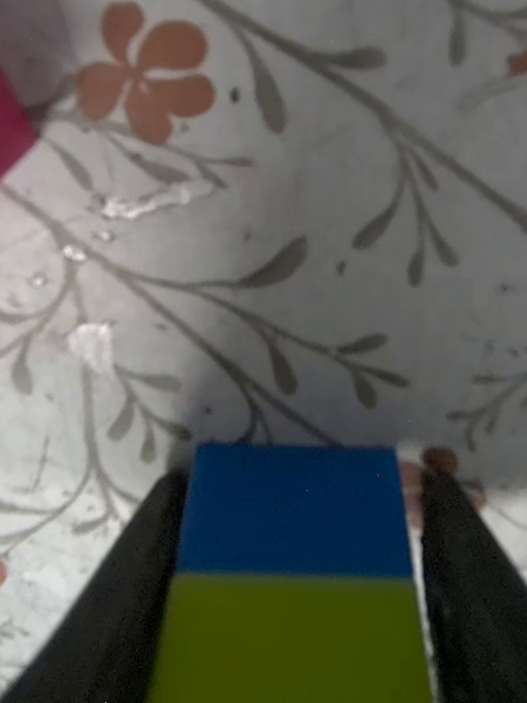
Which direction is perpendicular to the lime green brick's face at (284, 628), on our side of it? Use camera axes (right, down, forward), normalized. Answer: (-0.03, -0.66, -0.75)
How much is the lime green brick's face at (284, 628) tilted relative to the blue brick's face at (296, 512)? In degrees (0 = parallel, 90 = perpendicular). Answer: 3°
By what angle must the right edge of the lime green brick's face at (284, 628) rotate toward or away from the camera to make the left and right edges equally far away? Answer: 0°
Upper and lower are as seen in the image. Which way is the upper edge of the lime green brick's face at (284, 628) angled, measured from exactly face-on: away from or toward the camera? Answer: away
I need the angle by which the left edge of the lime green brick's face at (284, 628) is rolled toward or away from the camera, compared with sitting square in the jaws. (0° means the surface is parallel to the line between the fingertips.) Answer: toward by 1°
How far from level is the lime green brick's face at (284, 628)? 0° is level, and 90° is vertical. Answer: 82°
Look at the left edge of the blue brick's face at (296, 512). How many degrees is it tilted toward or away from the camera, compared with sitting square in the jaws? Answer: toward by 2°
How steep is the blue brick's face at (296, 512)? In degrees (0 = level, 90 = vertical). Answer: 85°
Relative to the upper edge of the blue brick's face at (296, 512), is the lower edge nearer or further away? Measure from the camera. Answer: nearer
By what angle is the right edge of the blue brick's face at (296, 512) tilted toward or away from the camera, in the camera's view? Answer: away by 2°
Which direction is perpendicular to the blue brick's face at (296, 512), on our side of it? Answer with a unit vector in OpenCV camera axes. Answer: (-0.01, -0.69, -0.72)
